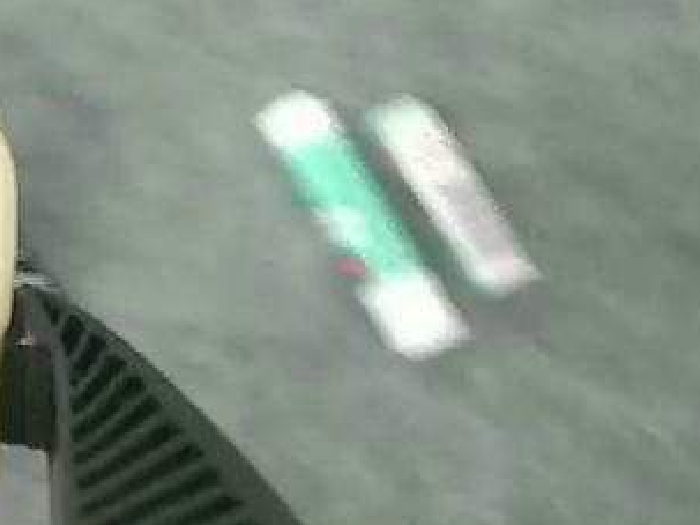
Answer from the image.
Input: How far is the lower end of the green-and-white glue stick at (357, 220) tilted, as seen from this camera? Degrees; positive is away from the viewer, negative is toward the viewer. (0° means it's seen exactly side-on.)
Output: -3
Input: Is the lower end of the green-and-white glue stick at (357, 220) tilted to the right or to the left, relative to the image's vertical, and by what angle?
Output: 30 degrees right
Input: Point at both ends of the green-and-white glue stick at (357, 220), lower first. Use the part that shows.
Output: (434, 353) and (286, 95)
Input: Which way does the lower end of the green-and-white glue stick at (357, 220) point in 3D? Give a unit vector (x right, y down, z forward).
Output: [0.47, 0.88, -0.03]
